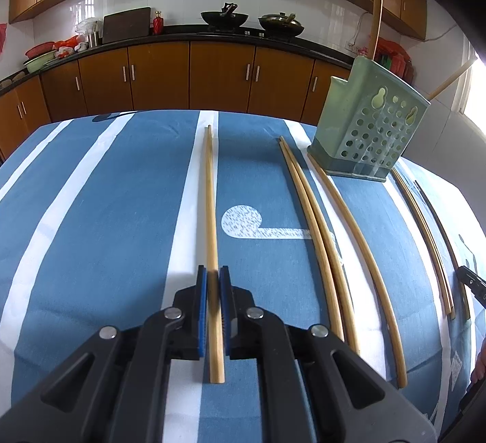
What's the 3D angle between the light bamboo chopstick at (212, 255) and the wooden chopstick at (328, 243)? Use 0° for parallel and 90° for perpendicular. 2°
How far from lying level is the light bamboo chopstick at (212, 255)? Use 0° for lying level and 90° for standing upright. 1°
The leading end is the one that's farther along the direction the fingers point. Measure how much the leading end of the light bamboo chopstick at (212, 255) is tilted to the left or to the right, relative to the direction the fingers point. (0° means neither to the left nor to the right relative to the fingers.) left by 2°
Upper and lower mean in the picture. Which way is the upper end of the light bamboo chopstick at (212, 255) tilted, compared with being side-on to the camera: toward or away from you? away
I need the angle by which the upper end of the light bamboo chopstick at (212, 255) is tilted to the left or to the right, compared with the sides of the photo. left by 2°
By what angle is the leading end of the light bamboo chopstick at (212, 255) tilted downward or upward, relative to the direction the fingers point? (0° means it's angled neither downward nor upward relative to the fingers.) up by 35°
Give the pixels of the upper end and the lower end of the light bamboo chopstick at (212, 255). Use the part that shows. (207, 125) and (217, 383)
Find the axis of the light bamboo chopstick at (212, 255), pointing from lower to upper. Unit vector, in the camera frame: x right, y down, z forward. (-0.13, -0.77, 0.63)
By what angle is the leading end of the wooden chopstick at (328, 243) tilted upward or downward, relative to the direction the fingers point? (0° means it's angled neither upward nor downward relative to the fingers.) up by 37°
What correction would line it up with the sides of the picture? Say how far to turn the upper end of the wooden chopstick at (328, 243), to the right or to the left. turn it right by 18°
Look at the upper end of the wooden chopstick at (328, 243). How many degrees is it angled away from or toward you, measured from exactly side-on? away by 36°
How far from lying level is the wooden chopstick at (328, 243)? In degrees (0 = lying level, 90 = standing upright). 0°
